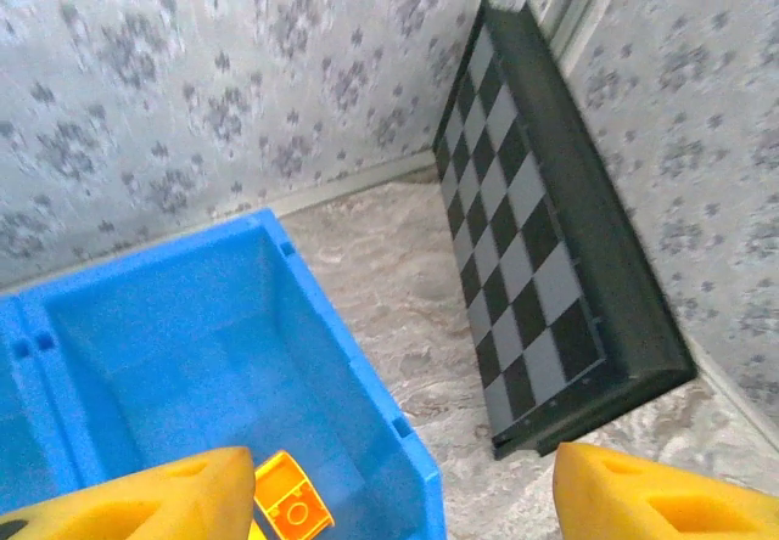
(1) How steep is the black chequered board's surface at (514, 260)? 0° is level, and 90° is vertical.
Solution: 89 deg
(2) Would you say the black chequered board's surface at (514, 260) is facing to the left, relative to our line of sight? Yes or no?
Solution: yes
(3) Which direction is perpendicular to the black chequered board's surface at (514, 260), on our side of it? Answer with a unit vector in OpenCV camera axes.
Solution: (-0.98, -0.02, -0.21)
